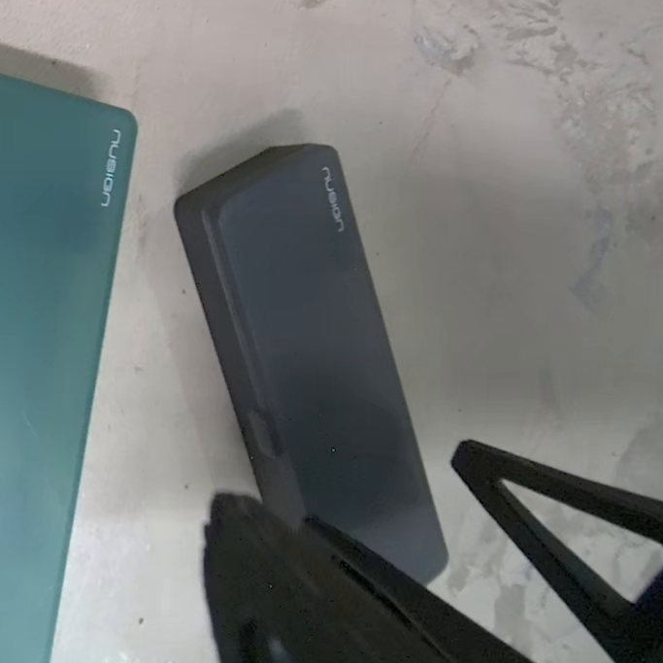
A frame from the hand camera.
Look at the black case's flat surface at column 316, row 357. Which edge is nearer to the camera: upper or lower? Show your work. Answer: Normal (right, down, forward): x=0.79, y=0.15, z=-0.60
Result: Upper
